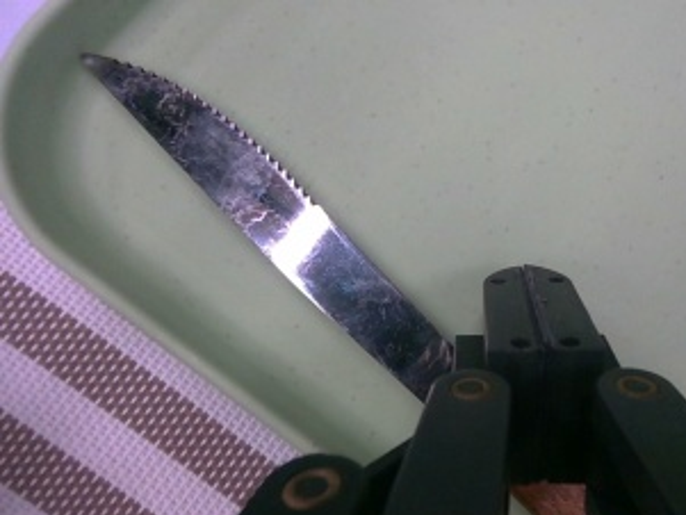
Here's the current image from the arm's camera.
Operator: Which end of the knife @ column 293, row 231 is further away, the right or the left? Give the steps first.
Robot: Ends: right column 443, row 375; left column 98, row 43
Axis, left to right (right, down, forward): x=0.69, y=0.69, z=-0.20
Result: Left
